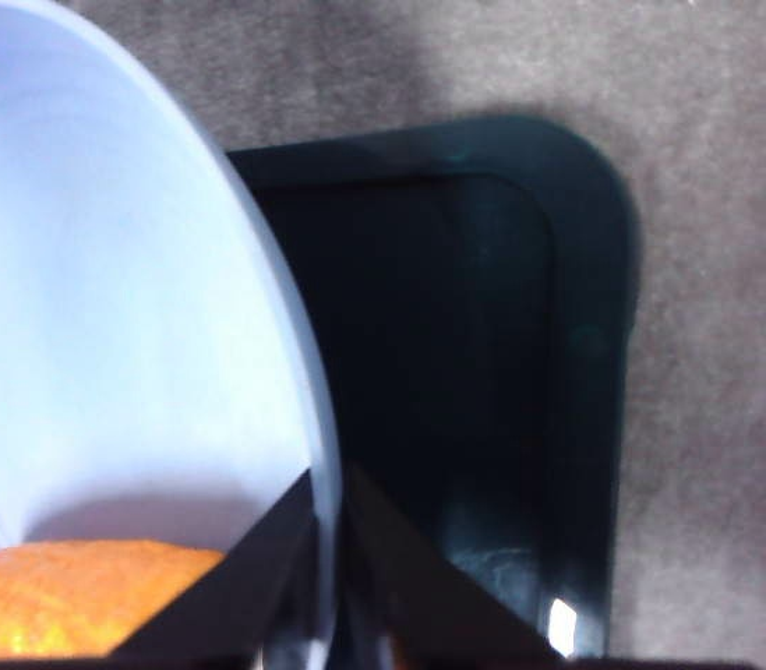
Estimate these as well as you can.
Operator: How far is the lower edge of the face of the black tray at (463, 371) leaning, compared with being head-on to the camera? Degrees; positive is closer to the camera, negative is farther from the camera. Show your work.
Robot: Normal (right, down, forward): (-0.50, 0.06, -0.87)
Result: -7
